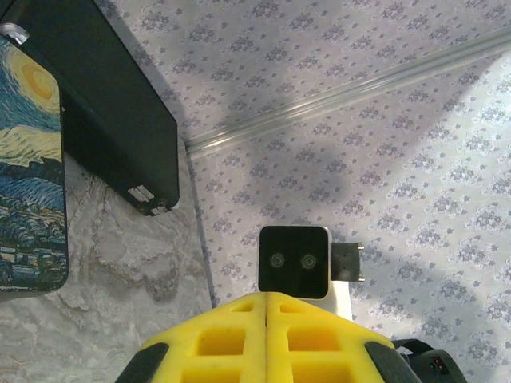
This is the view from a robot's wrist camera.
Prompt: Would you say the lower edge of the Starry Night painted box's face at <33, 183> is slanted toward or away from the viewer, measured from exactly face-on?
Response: Toward the viewer.

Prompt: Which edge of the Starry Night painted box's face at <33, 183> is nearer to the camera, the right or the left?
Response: The left edge.

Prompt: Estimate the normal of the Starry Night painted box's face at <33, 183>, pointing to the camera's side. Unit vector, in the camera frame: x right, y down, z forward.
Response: (0.94, -0.30, -0.13)

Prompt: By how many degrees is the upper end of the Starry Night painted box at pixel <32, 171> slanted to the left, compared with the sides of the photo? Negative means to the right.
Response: 1

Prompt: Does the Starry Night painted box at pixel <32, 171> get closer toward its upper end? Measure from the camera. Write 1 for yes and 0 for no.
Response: 0

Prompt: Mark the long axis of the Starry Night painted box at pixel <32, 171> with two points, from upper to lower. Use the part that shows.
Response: <29, 44> and <35, 293>

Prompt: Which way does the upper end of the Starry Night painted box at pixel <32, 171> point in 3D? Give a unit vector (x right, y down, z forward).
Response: (-0.25, -0.91, 0.32)

